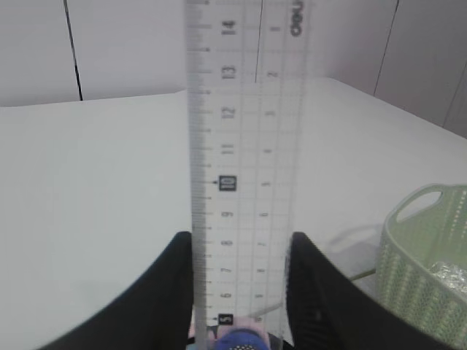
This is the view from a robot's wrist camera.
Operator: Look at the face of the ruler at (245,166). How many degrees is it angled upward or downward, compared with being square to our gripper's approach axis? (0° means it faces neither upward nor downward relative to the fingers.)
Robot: down by 1°
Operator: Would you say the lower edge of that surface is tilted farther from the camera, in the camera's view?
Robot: yes
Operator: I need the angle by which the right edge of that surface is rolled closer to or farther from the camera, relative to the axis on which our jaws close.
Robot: farther by 4°
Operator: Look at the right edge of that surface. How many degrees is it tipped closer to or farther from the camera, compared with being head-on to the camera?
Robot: farther by 6°
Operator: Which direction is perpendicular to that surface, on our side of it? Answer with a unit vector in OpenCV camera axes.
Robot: [0.06, 0.41, -0.91]
